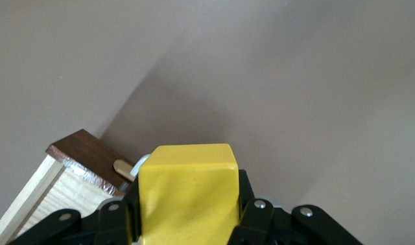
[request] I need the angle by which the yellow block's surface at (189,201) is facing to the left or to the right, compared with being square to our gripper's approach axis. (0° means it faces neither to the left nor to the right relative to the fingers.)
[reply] 0 deg
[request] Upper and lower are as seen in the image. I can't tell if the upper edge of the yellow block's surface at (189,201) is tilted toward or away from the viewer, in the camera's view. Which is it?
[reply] Toward
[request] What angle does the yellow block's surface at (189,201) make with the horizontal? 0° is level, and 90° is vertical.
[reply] 5 deg
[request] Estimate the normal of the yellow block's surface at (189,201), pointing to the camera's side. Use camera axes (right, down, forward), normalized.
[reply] [0.00, 0.17, -0.98]
